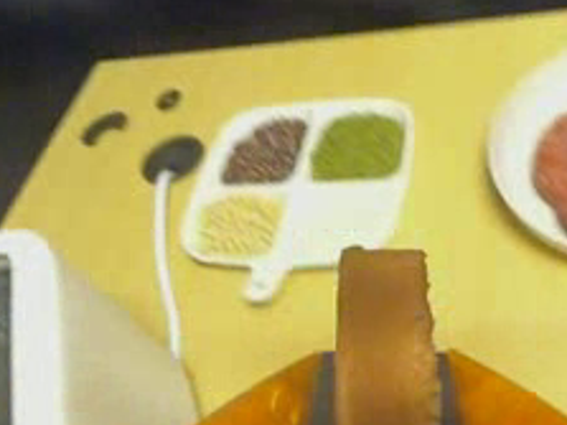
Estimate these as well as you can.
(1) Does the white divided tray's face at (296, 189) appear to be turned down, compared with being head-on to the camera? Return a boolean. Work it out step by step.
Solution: Normal (right, down, forward): (-0.33, -0.60, -0.73)
Result: False
